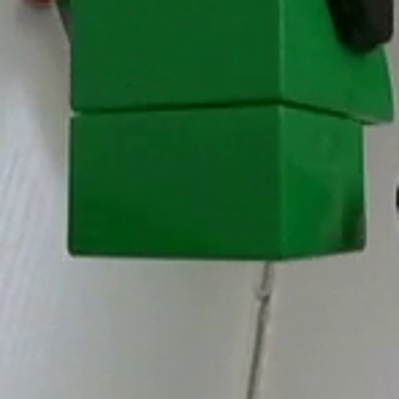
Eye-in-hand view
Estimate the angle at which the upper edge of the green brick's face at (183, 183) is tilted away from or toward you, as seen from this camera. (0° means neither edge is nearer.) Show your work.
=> Normal (right, down, forward): (-0.45, 0.00, -0.89)
Result: 1° away
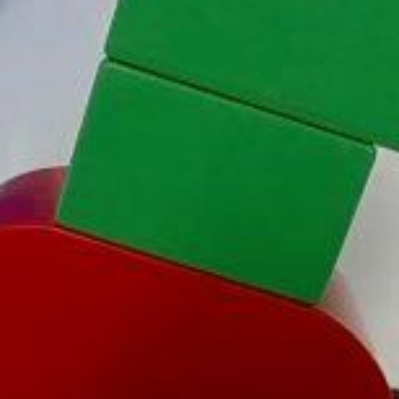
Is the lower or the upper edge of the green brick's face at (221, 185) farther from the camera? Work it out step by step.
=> Normal (right, down, forward): (-0.03, 0.26, -0.97)
Result: lower
